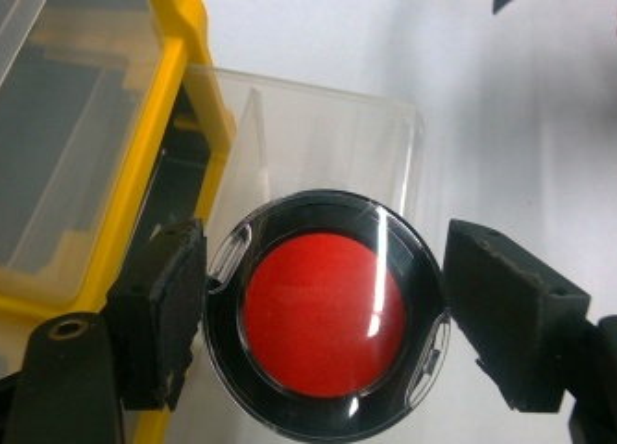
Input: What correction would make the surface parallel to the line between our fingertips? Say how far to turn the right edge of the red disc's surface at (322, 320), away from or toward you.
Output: 0°.
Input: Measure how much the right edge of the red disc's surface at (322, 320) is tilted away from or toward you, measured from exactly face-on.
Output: Away by 4°.
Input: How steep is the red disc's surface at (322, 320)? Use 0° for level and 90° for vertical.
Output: 3°.
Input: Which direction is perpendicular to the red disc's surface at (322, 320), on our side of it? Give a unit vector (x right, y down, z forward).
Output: (0.04, -0.30, -0.95)
